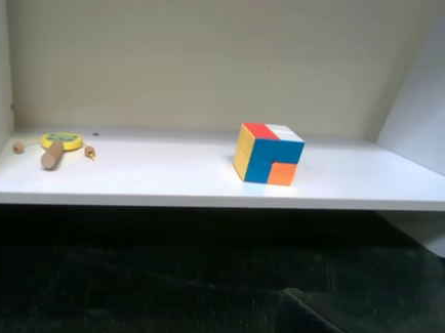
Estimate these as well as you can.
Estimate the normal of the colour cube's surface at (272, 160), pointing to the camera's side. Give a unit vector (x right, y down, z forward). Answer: x=0.13, y=0.60, z=-0.79
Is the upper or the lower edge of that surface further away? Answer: The lower edge.
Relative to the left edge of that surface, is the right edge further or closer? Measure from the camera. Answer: Further.
